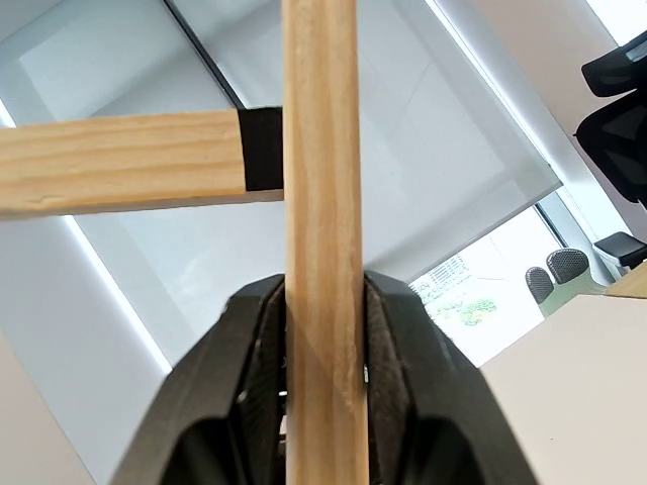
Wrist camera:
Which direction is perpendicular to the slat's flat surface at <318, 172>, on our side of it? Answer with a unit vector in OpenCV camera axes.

[-0.02, -0.13, -0.99]

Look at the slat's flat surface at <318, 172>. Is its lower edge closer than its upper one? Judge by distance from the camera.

yes

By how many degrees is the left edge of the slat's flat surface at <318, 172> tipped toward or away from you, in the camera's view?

2° away

